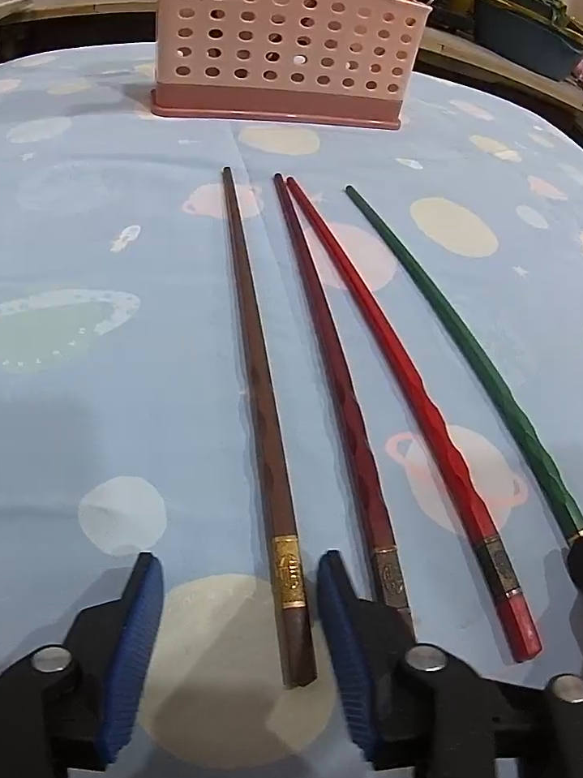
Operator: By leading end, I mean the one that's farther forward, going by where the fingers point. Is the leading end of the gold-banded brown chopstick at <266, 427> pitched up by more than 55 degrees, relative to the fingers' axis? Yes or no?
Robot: no
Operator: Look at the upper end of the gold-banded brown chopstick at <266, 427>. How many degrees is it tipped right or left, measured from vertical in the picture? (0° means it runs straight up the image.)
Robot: left by 8 degrees
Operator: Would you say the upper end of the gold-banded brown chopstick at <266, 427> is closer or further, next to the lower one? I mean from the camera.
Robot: further
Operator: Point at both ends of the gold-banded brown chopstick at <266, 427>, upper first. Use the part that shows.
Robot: <226, 168> and <300, 687>
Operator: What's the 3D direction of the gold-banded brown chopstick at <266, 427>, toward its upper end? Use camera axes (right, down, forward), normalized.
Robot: [-0.15, -0.79, 0.59]
